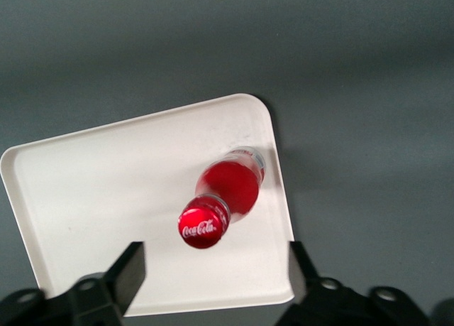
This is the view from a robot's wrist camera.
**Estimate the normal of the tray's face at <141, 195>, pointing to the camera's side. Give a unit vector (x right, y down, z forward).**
(-0.15, 0.20, -0.97)

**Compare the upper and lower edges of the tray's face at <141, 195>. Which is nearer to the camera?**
upper

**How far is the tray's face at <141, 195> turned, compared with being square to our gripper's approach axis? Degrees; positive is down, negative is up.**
2

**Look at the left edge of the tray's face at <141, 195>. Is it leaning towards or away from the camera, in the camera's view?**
away

